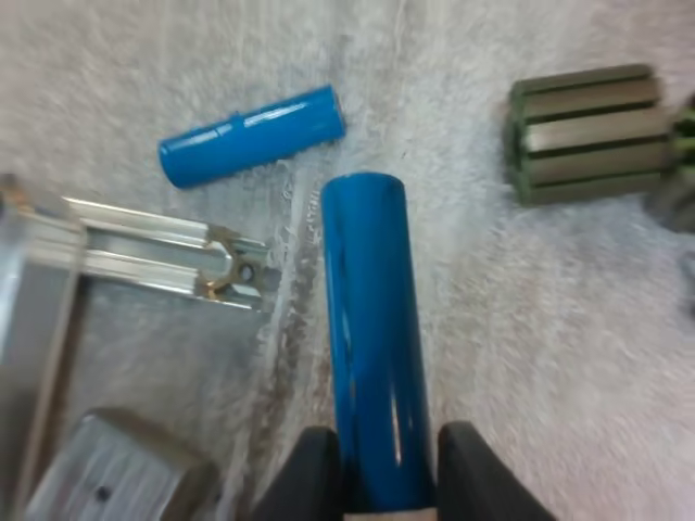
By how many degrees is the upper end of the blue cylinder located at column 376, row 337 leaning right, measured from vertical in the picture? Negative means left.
-6
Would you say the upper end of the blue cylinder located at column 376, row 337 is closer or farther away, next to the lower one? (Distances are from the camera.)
Farther away.
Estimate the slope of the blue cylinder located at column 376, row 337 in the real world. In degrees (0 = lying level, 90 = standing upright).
10°.
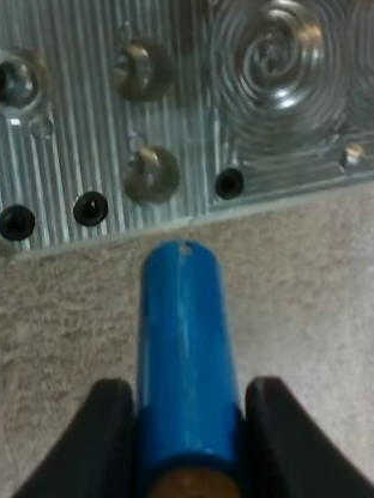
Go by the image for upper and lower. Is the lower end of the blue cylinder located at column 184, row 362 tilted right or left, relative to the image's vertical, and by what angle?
4° right.
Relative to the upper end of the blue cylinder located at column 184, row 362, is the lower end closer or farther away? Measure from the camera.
Closer.
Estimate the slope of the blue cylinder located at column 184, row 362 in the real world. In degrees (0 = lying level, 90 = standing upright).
64°.
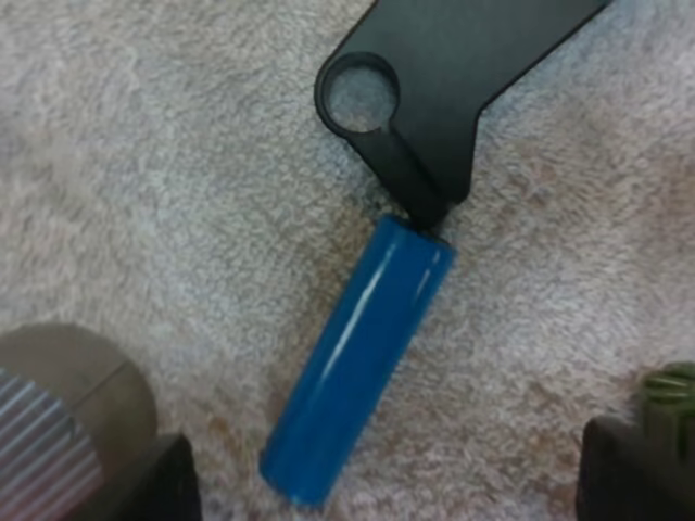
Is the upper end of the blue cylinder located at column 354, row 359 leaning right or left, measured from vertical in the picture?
Right.
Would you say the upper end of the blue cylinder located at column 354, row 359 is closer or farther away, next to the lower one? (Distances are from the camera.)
Closer.
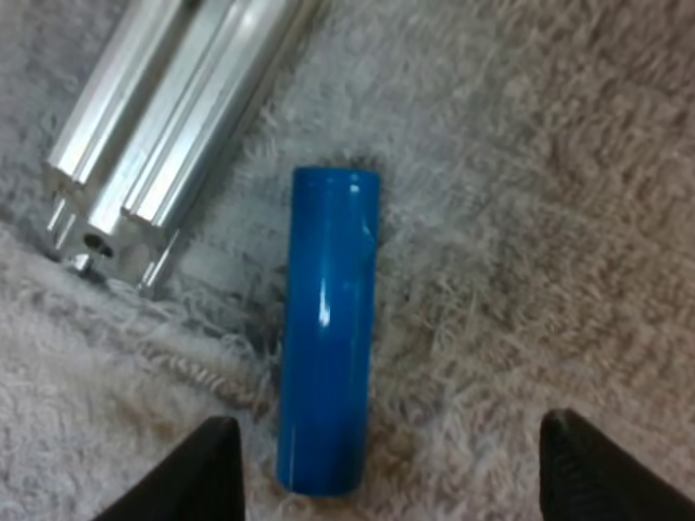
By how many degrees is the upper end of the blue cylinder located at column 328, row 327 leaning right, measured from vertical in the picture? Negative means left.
4
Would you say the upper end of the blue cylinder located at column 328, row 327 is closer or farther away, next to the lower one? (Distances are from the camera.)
Closer.
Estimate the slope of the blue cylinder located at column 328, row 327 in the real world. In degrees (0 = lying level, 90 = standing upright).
3°.
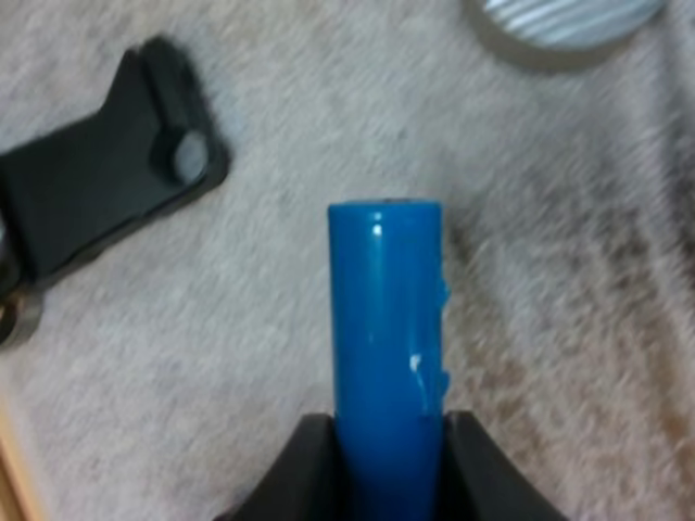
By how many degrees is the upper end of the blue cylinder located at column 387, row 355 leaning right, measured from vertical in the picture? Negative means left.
-1
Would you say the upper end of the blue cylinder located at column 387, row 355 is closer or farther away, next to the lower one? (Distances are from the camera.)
Closer.
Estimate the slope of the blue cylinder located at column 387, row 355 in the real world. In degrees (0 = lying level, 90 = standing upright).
7°.
